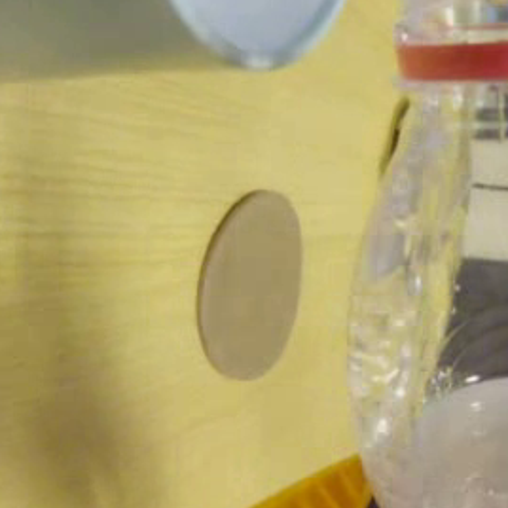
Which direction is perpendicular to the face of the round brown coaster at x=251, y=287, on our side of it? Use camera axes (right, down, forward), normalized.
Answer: x=0.83, y=0.13, z=-0.55
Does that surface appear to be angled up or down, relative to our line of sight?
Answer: Down
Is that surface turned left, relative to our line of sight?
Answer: No
